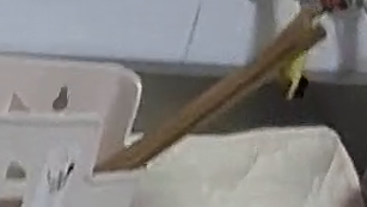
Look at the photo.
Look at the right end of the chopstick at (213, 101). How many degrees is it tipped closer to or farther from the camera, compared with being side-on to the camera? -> Closer to the camera by 21°.
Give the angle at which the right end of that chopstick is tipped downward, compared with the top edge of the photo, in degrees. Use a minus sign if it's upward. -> -36
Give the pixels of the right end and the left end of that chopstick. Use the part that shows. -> (321, 21) and (101, 178)
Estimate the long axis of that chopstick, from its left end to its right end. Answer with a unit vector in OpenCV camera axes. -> x=0.76, y=-0.53, z=-0.38
